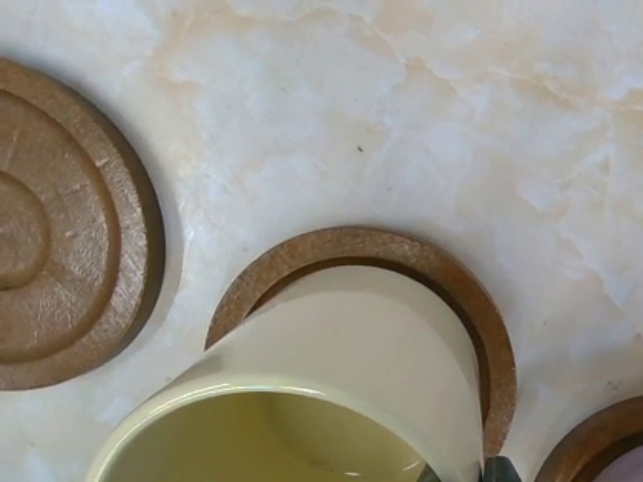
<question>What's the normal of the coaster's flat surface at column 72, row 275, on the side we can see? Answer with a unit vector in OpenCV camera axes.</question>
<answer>(-0.29, 0.04, -0.96)</answer>
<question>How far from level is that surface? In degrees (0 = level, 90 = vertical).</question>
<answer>3 degrees</answer>
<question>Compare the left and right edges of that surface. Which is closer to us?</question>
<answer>the right edge</answer>
